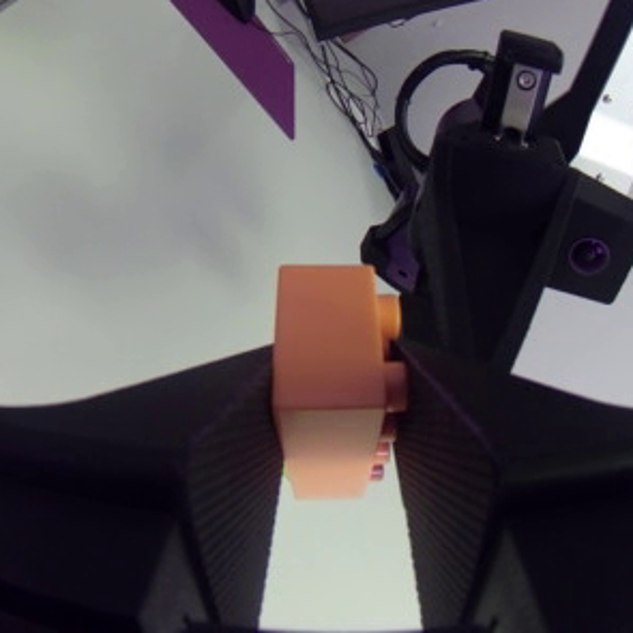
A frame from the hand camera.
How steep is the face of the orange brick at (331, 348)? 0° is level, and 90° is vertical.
58 deg.
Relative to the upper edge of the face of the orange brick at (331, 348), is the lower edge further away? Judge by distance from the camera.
Nope.
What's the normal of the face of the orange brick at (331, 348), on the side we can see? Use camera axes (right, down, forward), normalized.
x=-0.02, y=-0.44, z=-0.90
